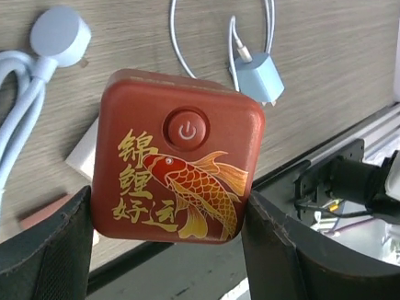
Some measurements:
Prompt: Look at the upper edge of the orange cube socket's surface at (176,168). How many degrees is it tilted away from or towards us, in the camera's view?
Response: Towards us by 16°

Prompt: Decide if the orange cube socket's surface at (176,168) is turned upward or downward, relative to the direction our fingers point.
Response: Upward

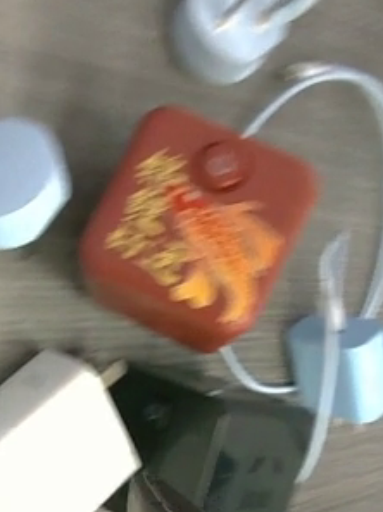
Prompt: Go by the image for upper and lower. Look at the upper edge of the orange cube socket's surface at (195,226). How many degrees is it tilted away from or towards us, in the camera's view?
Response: Away from us by 16°

